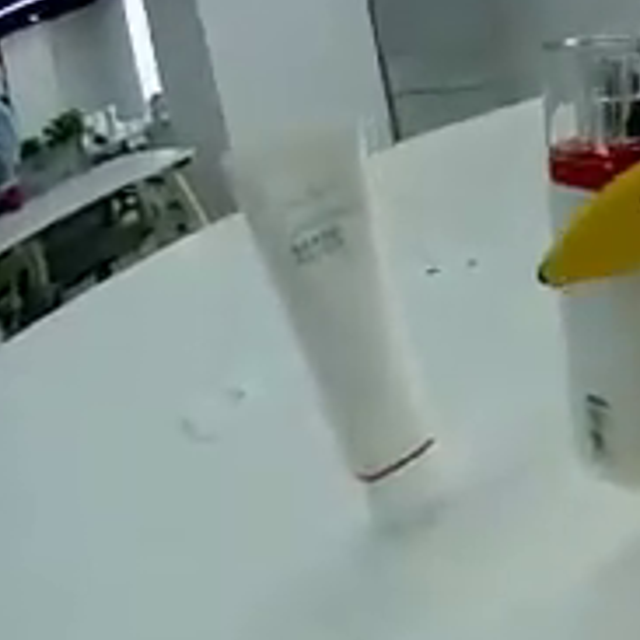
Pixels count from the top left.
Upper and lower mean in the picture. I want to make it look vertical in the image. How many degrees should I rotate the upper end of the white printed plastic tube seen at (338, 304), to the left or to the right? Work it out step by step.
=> Ends: upper (289, 135); lower (397, 471)
Result: turn it 18 deg right
